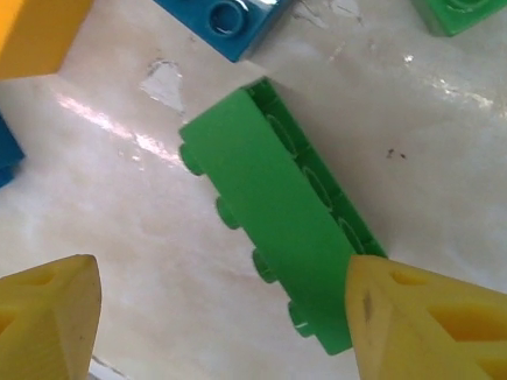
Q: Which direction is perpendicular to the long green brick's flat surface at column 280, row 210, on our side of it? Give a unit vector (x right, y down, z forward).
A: [-0.20, 0.30, -0.93]
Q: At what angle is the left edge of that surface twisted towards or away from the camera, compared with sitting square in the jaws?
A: 16 degrees away
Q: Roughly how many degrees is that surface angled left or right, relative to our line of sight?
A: 9 degrees left
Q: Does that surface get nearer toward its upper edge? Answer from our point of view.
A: yes
